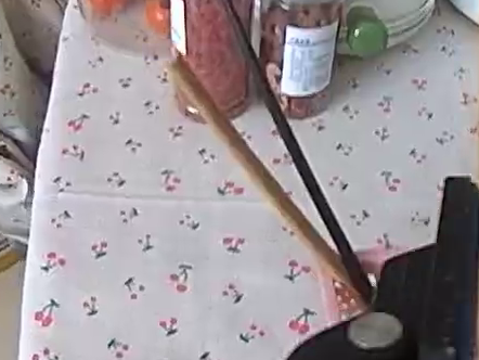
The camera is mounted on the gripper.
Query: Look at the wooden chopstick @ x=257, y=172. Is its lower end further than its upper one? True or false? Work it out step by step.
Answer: Ends: lower x=348, y=280; upper x=173, y=59
Axis, upper to lower (right, down, forward): x=0.55, y=0.67, z=0.50
Result: true
